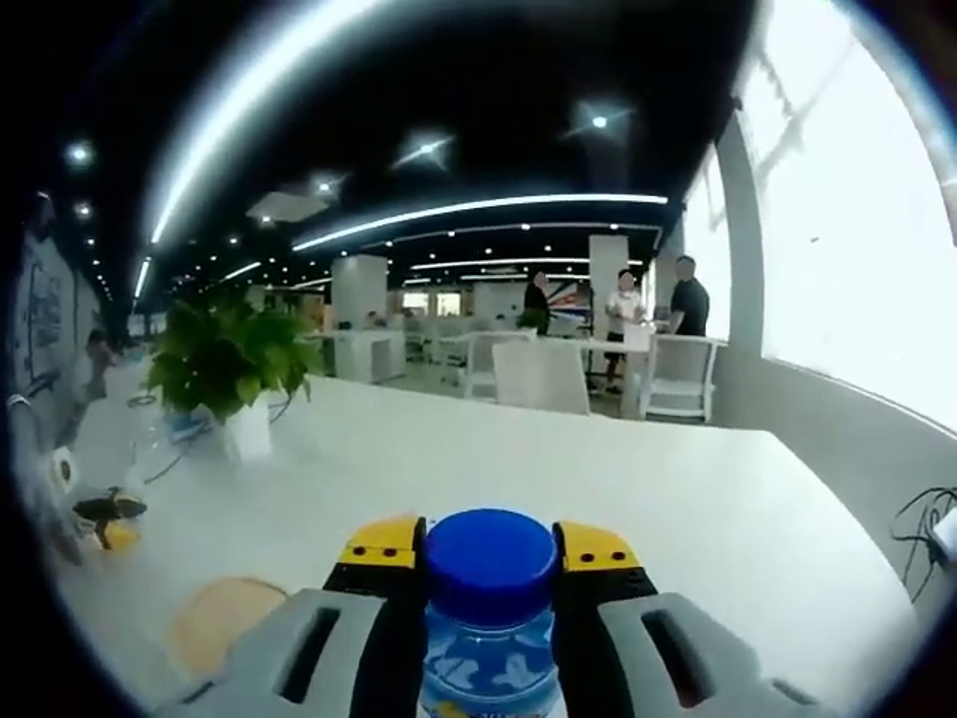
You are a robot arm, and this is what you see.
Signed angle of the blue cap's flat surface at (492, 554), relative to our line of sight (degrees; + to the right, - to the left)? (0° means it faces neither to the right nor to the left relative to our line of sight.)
1
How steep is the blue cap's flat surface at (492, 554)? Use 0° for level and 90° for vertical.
10 degrees
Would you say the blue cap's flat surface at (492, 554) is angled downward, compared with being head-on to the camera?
No
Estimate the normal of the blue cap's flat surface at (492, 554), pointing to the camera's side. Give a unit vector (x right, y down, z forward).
x=0.00, y=-0.95, z=-0.31
